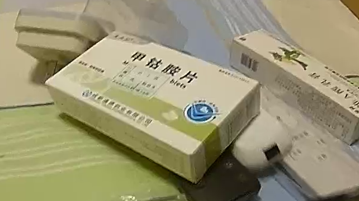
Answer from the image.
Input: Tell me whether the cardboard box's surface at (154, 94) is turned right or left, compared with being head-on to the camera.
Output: Left
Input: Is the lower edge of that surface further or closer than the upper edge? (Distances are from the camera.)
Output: Closer
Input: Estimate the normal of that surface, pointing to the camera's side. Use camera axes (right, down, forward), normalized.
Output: x=-0.07, y=-0.74, z=-0.67
